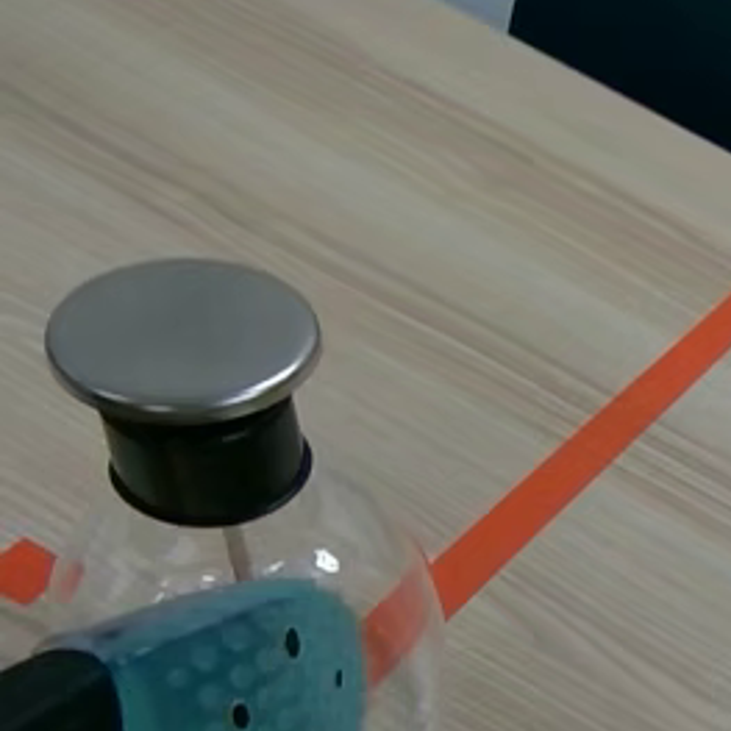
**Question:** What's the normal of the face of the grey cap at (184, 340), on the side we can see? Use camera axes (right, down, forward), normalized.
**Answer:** (-0.08, -0.73, -0.68)

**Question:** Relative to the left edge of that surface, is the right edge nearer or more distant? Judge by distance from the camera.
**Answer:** Nearer.

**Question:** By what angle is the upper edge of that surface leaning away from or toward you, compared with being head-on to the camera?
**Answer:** Away by 49°.

